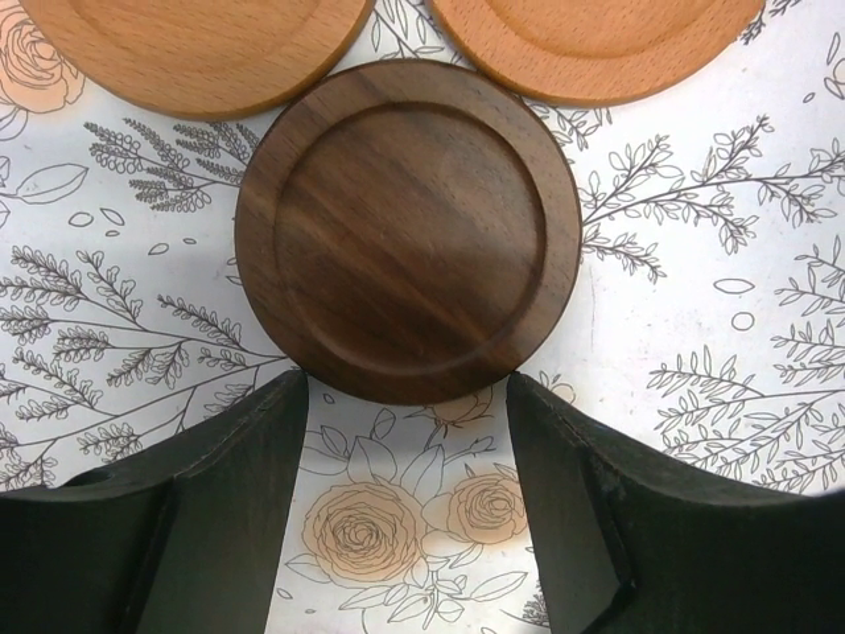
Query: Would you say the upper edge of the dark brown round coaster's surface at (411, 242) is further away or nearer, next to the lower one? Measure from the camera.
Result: nearer
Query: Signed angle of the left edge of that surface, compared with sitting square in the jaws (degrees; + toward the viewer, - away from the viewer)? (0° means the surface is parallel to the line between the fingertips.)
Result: 1
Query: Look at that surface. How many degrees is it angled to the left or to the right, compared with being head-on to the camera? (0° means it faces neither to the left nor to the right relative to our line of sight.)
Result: to the right by 1°
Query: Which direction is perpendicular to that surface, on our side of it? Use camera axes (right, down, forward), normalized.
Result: [0.03, 0.29, -0.96]
